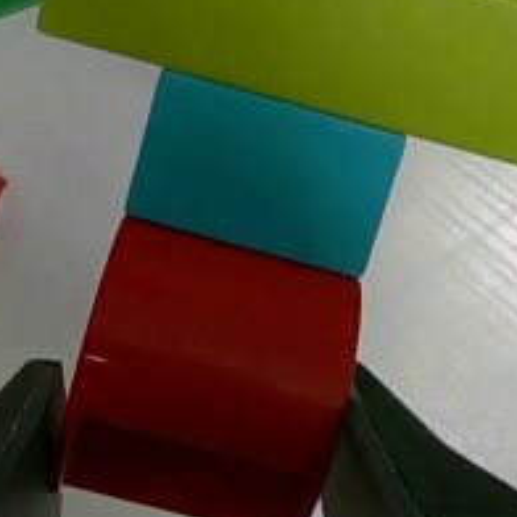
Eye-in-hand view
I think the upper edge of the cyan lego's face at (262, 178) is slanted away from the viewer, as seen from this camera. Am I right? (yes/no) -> no
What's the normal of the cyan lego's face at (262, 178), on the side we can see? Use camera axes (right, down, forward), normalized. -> (-0.02, 0.29, -0.96)
